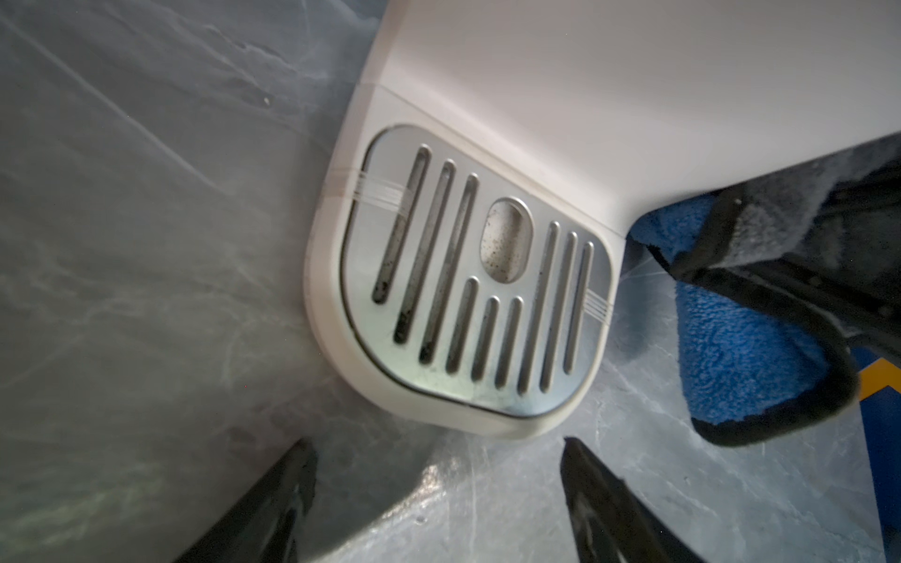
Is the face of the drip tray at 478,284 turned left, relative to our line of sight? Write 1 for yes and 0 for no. 0
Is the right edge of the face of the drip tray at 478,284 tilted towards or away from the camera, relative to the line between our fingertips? away
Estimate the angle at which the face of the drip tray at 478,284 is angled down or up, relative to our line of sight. up by 5°
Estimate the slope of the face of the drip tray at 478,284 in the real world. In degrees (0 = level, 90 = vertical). 2°
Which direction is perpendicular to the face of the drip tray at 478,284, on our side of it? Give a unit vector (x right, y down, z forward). (0.42, -0.08, -0.91)
